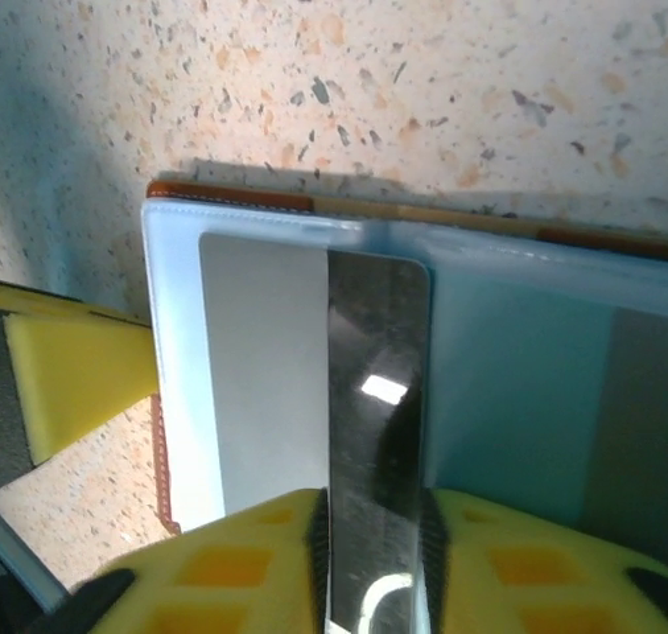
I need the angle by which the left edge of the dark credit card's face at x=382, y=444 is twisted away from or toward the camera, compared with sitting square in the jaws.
32 degrees away
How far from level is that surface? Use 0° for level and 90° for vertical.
4 degrees
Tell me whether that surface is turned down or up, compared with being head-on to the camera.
Down
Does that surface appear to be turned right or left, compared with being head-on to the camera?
Left
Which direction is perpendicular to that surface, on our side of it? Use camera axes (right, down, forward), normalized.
x=-0.59, y=0.23, z=-0.78
